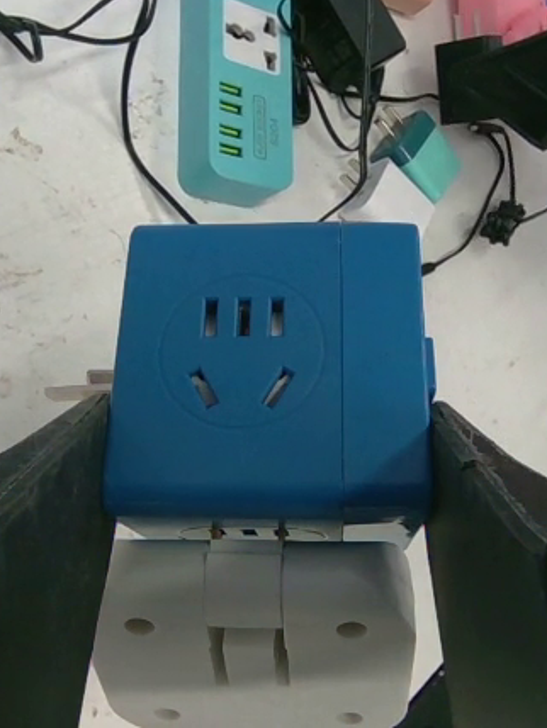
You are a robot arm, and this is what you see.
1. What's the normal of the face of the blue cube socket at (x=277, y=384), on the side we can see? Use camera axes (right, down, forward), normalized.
x=-0.06, y=-0.37, z=-0.93
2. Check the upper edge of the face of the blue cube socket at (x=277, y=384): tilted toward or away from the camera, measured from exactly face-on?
Away from the camera.
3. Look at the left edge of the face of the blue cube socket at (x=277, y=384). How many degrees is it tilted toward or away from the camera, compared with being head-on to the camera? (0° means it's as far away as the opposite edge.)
Away from the camera by 3°.
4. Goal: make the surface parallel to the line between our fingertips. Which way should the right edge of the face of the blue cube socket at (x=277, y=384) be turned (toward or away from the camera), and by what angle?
Turn it away from the camera by 1°.
